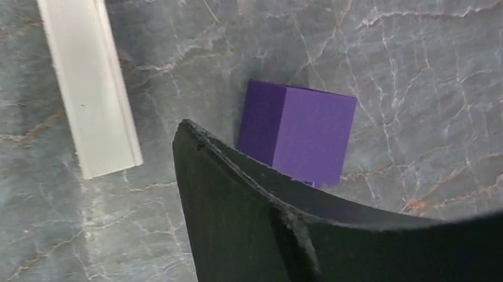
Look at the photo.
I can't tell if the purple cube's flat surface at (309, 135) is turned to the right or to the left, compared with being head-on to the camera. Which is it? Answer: right
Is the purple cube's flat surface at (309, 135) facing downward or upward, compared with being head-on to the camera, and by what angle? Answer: down by 13°
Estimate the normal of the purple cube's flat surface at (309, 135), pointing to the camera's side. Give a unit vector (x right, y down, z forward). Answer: [0.43, 0.21, -0.88]
